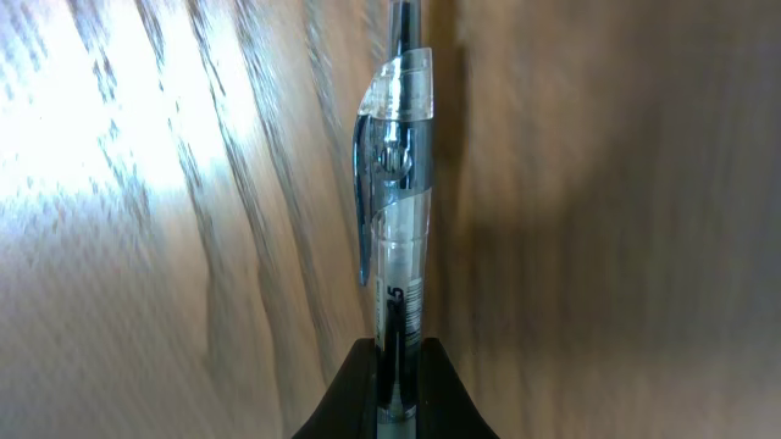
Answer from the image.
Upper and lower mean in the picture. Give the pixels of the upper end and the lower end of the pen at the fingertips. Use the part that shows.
(398, 0) and (395, 434)

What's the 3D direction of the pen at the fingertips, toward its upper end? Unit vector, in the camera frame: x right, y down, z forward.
(0.00, -0.98, -0.19)

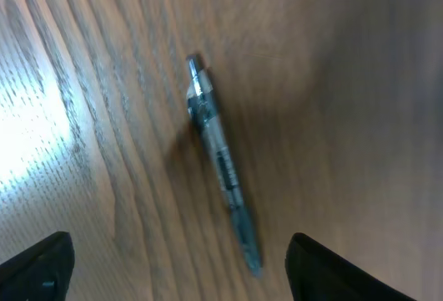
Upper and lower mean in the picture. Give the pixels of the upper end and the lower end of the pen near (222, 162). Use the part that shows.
(186, 56) and (259, 276)

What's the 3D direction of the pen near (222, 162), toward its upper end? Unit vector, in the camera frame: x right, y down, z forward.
(-0.29, -0.90, -0.32)

